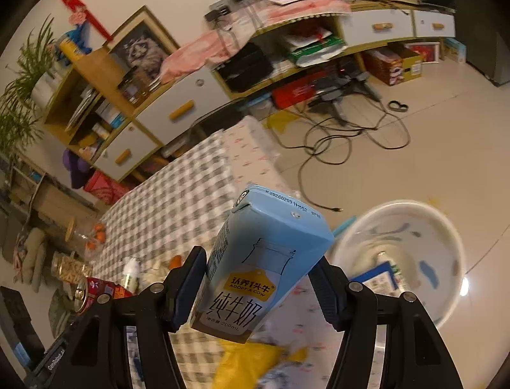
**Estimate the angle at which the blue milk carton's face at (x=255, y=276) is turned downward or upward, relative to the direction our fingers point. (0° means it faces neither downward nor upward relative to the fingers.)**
4 degrees downward

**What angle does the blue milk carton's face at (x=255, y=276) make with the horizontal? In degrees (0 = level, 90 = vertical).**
51 degrees

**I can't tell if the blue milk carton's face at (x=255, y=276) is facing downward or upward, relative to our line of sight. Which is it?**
downward

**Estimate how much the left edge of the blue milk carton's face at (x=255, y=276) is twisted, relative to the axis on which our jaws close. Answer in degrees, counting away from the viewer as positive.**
2

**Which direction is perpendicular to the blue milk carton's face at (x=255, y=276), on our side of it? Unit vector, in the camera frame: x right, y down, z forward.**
x=-0.05, y=0.30, z=-0.95

